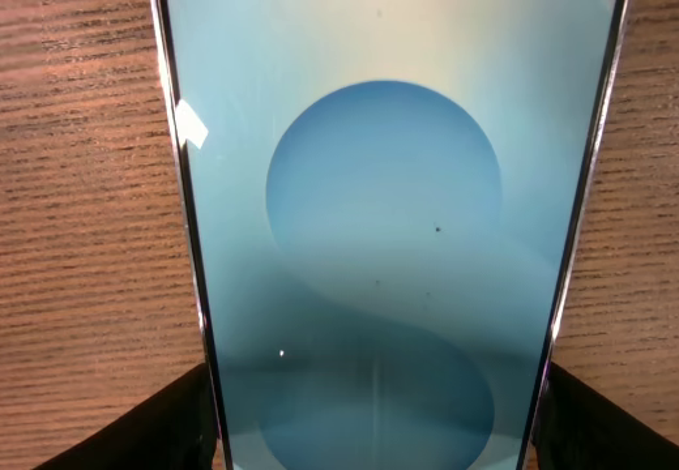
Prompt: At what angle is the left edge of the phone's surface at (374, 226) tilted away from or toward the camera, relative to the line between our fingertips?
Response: toward the camera by 1 deg

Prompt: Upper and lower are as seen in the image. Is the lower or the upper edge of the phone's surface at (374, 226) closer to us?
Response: the upper edge

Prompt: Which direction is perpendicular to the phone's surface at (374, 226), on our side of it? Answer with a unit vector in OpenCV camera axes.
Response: (-0.06, 0.36, -0.93)

